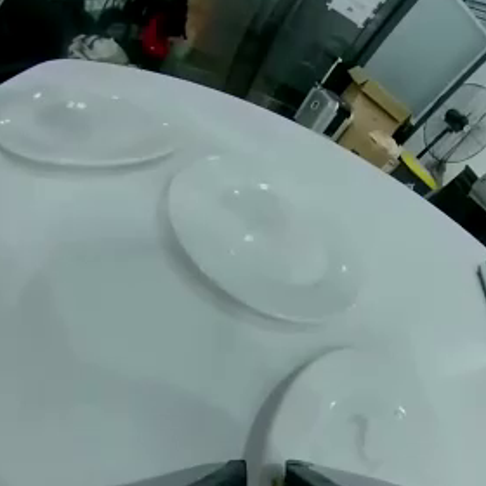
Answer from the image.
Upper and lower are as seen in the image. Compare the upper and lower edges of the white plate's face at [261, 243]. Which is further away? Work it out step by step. Normal (right, down, forward): [0.38, -0.64, -0.67]
Result: Upper
